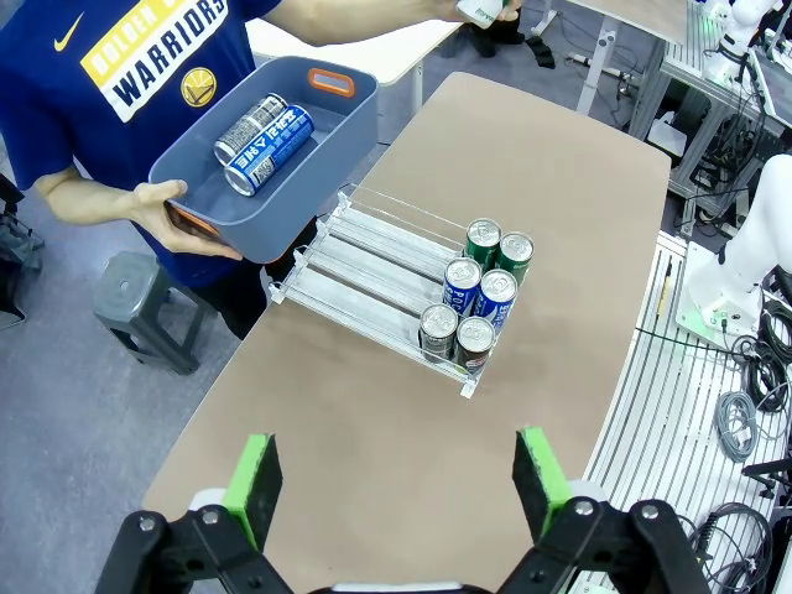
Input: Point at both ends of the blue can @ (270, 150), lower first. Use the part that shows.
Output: (233, 188) and (307, 113)
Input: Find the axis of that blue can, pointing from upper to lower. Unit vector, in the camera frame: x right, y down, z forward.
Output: x=-0.55, y=0.78, z=-0.32
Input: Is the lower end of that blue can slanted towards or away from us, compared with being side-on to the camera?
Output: towards us
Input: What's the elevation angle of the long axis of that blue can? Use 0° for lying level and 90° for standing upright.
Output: 2°
